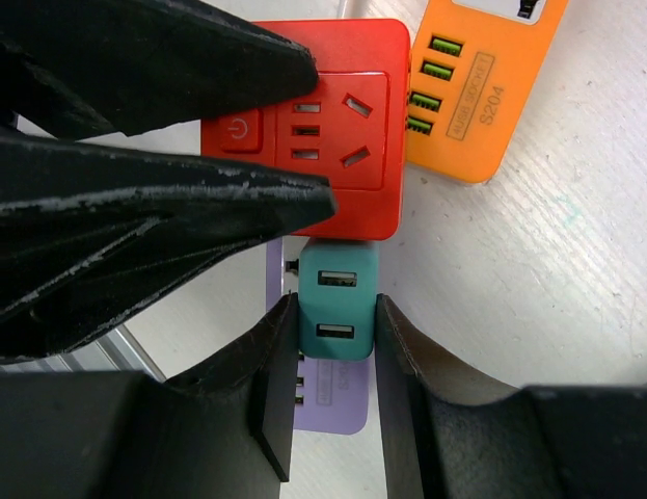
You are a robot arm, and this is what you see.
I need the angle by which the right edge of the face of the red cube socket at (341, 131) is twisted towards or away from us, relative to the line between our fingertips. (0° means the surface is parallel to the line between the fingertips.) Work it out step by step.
Normal (right, down, forward): (-0.15, 0.15, -0.98)
Line between the fingertips: (1.00, 0.00, -0.04)
Result: 6° towards.
